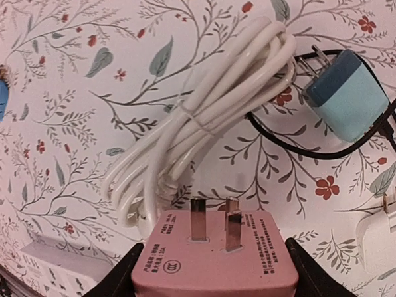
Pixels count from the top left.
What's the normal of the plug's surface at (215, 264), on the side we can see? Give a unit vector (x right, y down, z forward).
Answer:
[-0.01, -0.98, -0.22]
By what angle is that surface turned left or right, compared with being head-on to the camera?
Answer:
right by 1°
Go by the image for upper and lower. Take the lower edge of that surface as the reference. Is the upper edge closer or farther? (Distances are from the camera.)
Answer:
farther
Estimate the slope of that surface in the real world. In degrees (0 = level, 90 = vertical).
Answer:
87°
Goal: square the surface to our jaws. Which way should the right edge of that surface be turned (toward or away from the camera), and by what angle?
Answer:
turn it toward the camera by 1°
